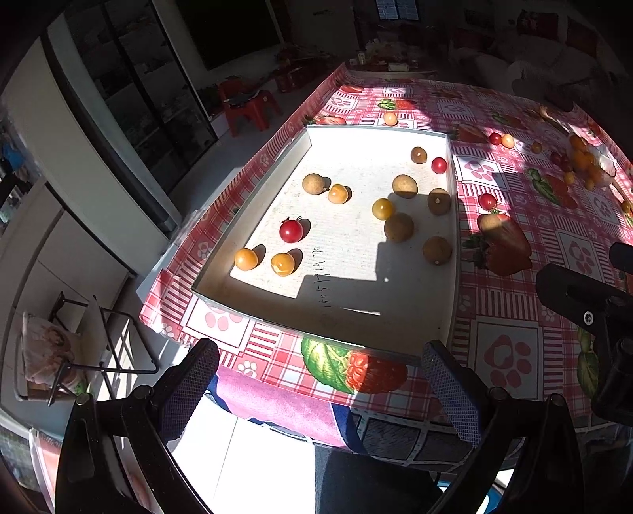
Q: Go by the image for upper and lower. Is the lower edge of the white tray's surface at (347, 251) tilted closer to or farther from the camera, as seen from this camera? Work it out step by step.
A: Normal (right, down, forward): [-0.21, -0.58, -0.79]
Result: closer to the camera
